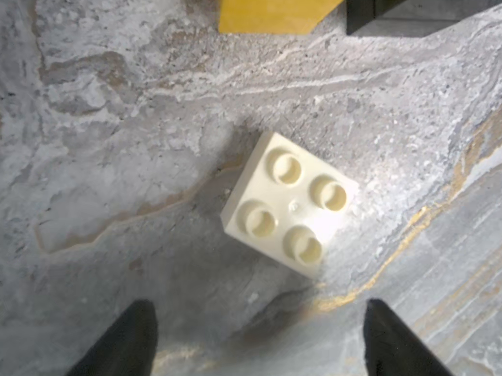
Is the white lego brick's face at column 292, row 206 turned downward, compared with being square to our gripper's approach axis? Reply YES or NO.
NO
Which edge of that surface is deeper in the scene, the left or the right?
right
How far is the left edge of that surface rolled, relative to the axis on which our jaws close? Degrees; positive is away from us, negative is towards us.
-7
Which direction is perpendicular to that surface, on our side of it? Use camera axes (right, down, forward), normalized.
x=0.09, y=0.14, z=-0.99
